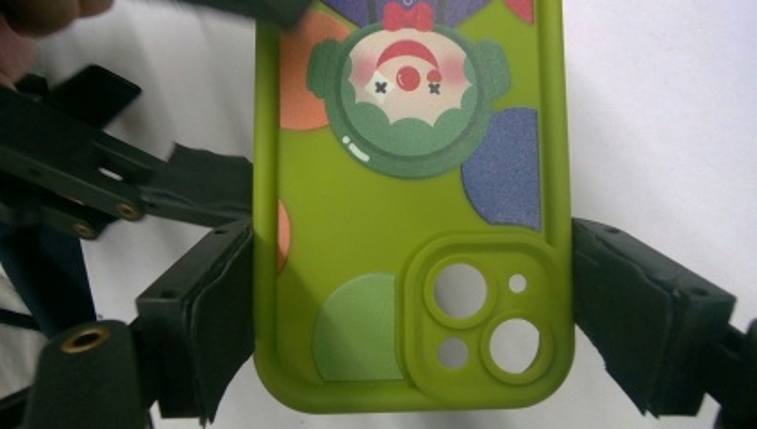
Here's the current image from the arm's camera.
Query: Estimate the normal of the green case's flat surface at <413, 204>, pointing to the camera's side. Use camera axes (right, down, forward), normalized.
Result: [-0.01, -0.05, -1.00]
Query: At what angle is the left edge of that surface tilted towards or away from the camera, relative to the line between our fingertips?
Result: 1° away.
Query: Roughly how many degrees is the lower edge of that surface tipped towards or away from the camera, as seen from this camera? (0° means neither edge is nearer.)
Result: 4° towards.
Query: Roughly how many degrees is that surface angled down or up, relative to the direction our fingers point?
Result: 21° up.
